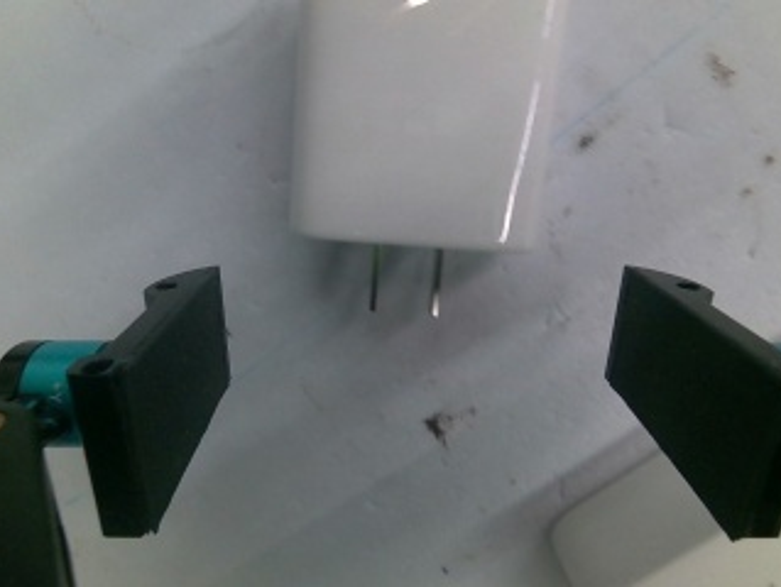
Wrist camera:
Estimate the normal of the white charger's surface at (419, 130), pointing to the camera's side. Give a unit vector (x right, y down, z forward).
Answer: x=-0.02, y=0.19, z=-0.98
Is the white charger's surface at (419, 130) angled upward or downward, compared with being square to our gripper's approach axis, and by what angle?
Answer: up by 7°
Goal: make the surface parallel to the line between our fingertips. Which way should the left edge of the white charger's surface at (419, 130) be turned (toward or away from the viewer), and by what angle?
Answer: turn it toward the viewer by 3°
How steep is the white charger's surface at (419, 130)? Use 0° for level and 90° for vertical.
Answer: 3°
